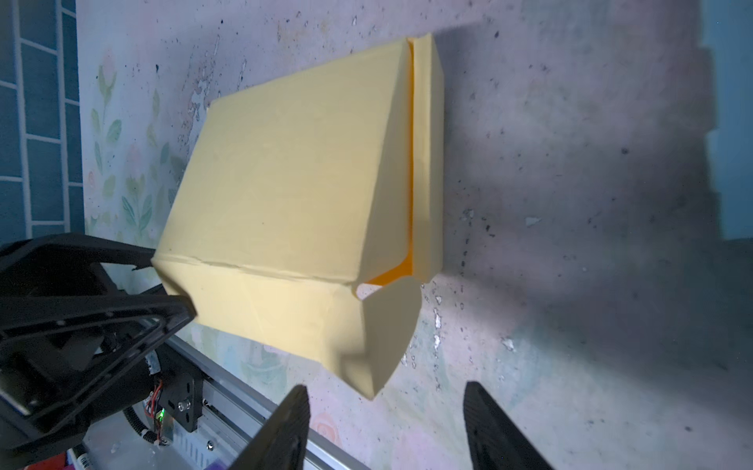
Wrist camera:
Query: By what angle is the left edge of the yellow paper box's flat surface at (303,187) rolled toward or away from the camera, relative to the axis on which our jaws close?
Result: 26° away
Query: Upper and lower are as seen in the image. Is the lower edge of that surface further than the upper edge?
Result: nope
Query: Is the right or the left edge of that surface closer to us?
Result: right
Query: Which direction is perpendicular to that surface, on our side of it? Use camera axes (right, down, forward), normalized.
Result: x=-0.45, y=-0.36, z=-0.82
